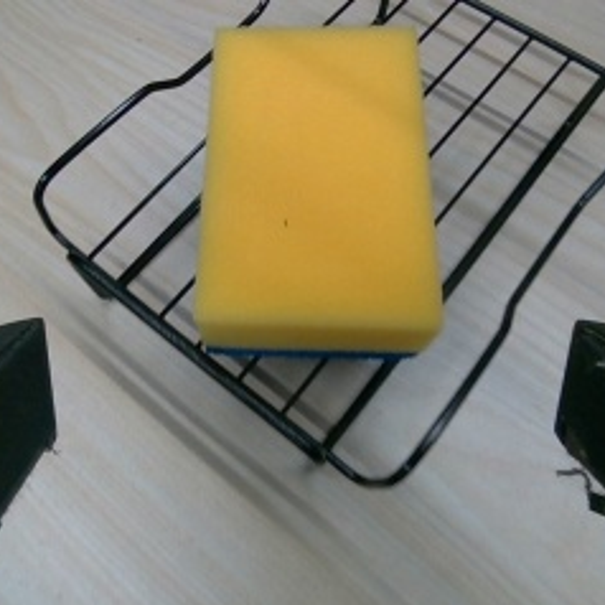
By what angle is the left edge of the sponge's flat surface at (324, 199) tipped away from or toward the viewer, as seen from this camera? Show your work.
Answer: Normal (right, down, forward): (0.03, -0.35, -0.94)
Result: 4° toward the viewer
